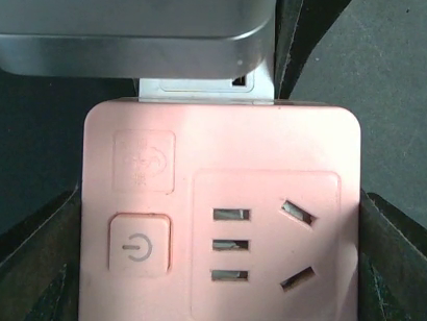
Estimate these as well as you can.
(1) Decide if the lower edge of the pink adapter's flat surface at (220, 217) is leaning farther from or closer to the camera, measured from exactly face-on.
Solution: farther
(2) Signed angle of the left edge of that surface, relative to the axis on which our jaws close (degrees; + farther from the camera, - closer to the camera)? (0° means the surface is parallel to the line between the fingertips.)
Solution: -1
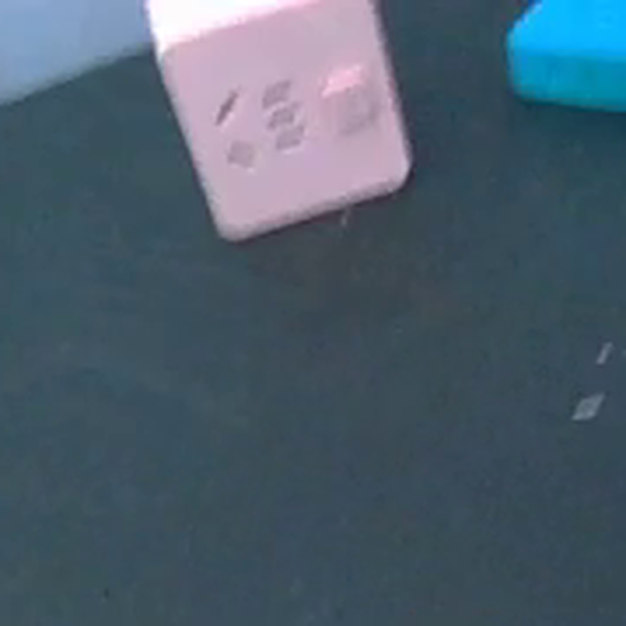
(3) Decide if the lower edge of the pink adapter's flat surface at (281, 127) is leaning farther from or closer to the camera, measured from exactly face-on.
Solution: farther
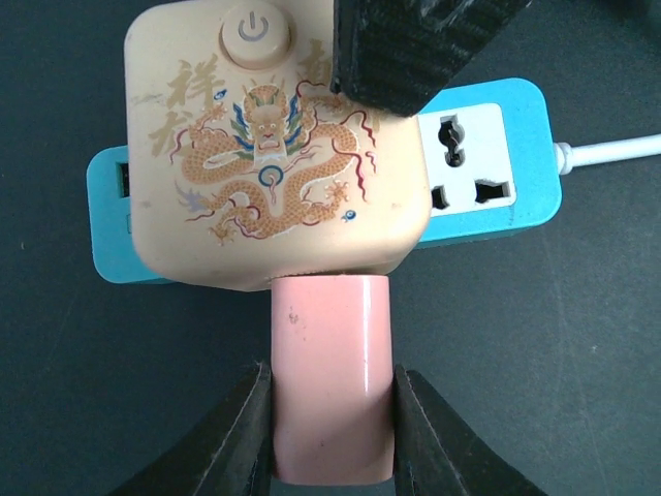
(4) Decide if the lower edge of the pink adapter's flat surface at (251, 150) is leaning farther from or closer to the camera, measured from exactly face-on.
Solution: closer
